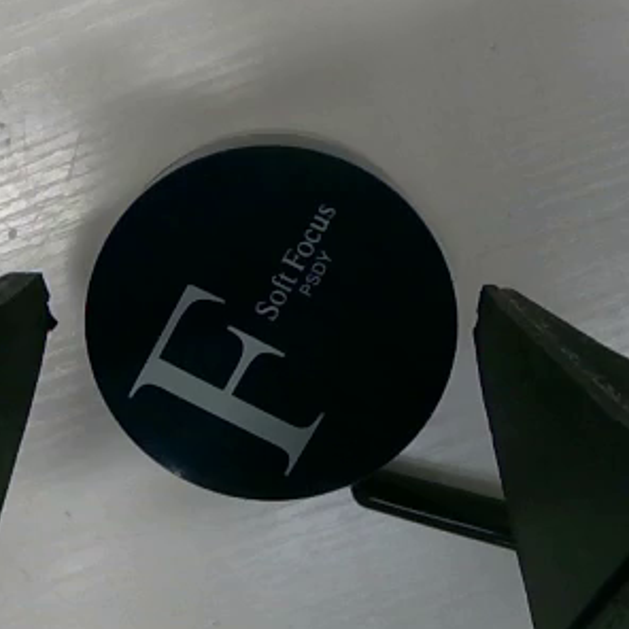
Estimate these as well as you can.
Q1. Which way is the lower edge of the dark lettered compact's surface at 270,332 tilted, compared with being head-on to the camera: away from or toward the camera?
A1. Away

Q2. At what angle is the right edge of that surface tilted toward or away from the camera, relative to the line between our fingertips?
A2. 1° away

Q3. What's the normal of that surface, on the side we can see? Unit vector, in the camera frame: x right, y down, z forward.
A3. (0.03, 0.32, -0.95)

